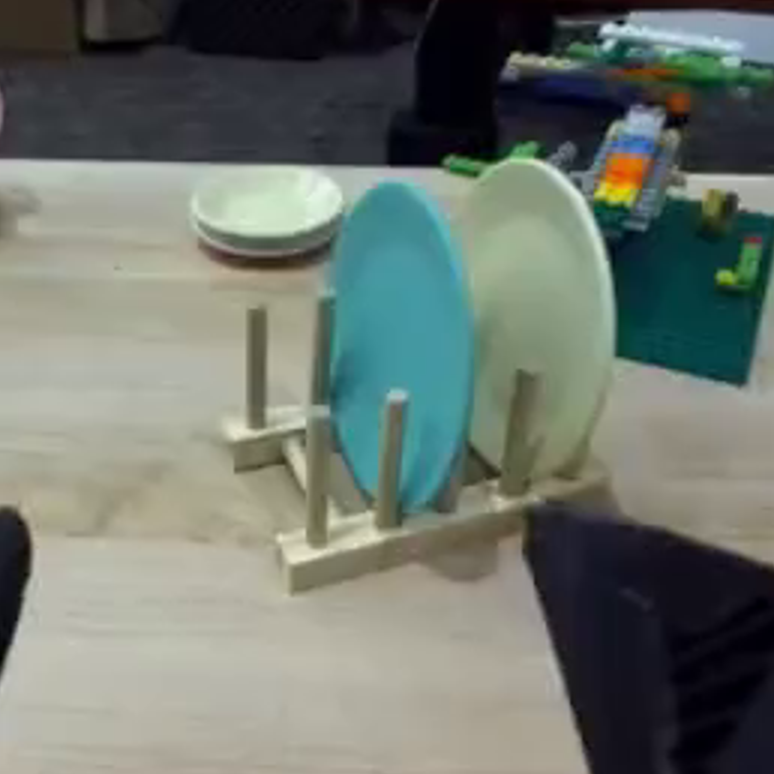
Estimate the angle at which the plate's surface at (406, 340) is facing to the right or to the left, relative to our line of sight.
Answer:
64 degrees left
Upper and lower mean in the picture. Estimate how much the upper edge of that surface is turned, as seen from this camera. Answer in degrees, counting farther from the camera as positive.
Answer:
-4
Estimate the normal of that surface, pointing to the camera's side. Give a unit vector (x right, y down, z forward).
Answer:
[-0.91, 0.05, -0.42]
